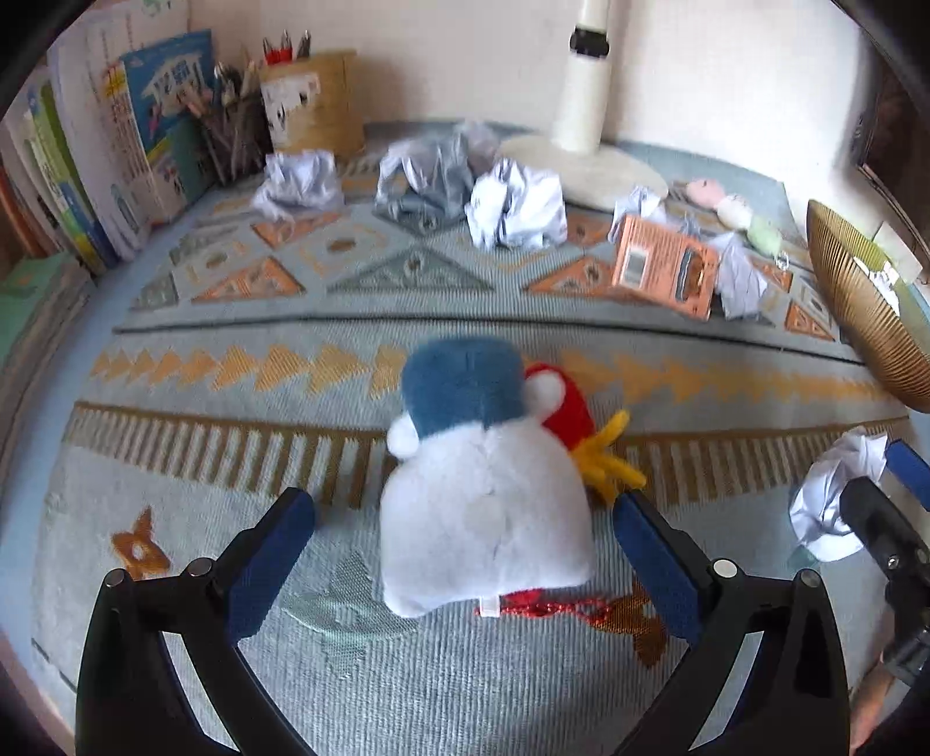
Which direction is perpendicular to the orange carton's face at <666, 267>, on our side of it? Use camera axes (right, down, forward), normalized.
(-0.23, 0.19, -0.95)
